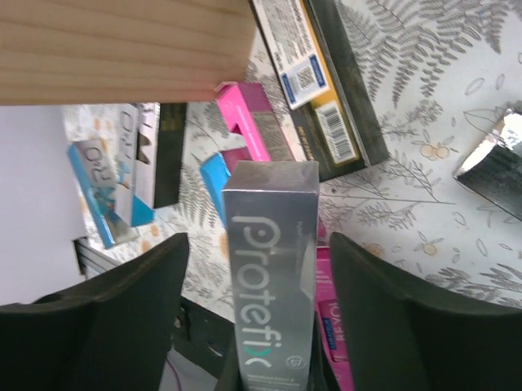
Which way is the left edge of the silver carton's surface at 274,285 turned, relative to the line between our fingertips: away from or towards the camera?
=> away from the camera
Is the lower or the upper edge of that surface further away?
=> the lower edge
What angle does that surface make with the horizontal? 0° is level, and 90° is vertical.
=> 31 degrees
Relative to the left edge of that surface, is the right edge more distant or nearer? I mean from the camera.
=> nearer
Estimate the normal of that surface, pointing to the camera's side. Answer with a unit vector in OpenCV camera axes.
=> (-0.17, 0.45, -0.87)
